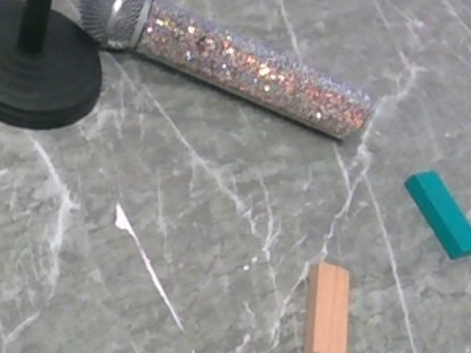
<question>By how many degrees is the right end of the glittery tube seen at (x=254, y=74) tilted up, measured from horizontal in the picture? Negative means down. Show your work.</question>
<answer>Ends: right (x=365, y=122); left (x=143, y=26)
Result: -23</answer>
